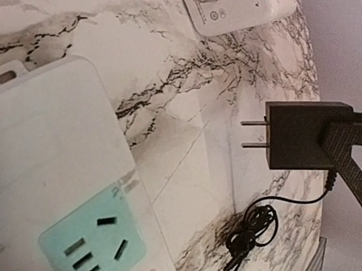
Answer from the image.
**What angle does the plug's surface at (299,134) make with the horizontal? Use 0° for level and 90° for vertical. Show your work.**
Normal (right, down, forward): x=-0.13, y=0.22, z=-0.97
Up: x=0.76, y=-0.02, z=-0.65
Result: 58 degrees

